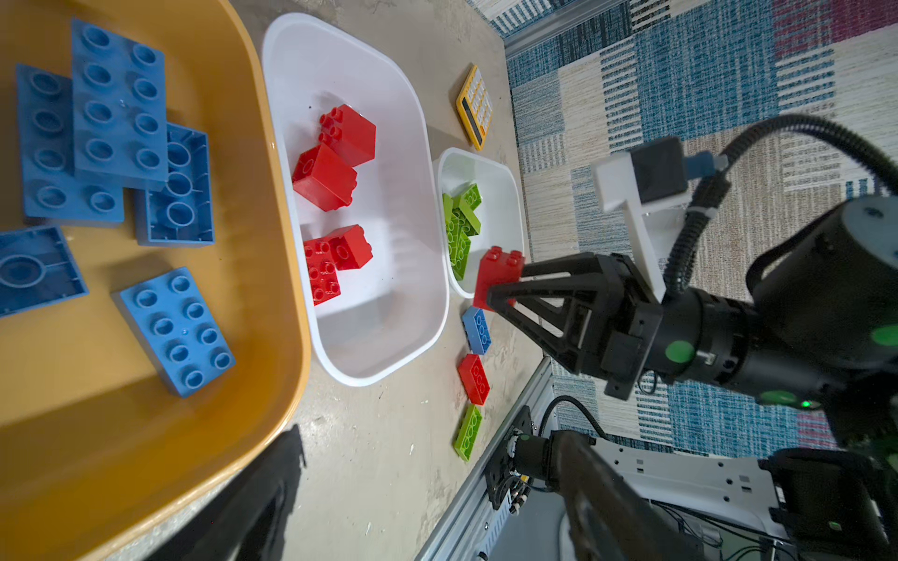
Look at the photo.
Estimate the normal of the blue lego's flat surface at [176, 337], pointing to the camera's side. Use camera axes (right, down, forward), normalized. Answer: (0.84, -0.05, -0.53)
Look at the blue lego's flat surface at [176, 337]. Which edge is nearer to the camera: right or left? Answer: The left edge.
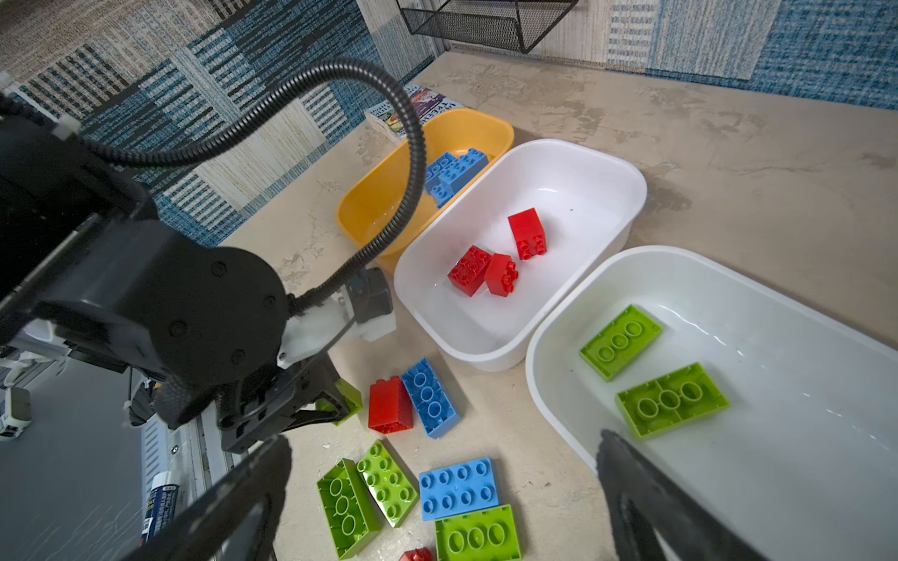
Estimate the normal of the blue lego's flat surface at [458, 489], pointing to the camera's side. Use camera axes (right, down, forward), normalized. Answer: (-0.34, -0.56, -0.75)
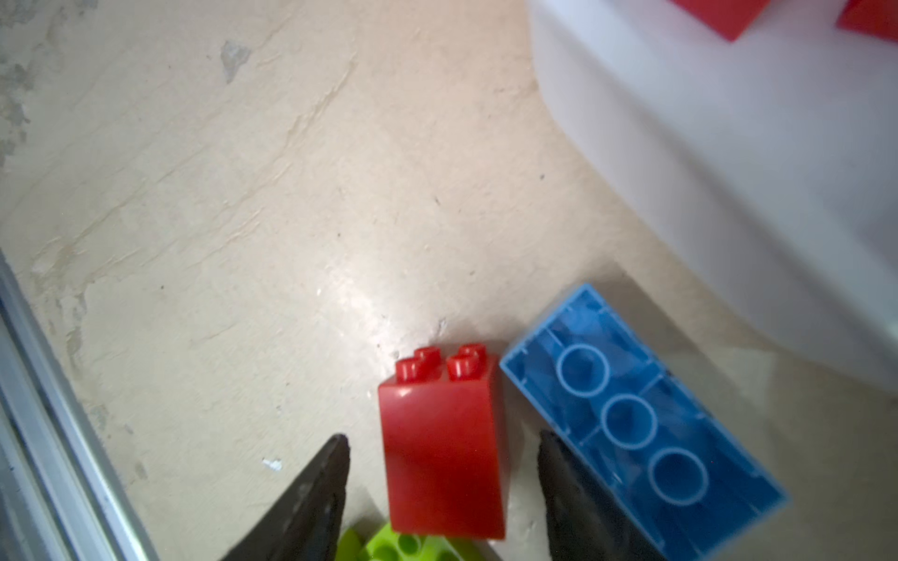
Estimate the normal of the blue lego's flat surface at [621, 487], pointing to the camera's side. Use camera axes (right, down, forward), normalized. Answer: (-0.26, -0.02, -0.97)
